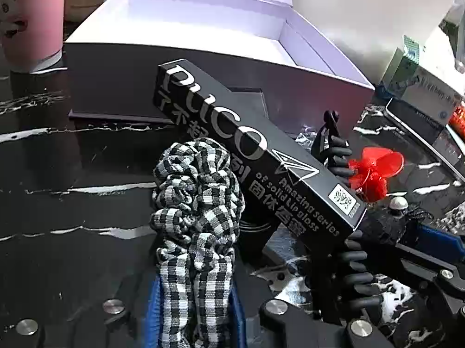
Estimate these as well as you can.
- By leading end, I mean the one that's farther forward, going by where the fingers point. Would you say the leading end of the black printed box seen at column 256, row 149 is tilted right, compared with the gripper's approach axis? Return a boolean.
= false
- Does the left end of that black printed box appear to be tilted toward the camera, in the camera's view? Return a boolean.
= false
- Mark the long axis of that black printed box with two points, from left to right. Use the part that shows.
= column 159, row 66 and column 345, row 240
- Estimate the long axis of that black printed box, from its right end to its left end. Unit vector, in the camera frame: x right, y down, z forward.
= x=-0.70, y=-0.69, z=0.19
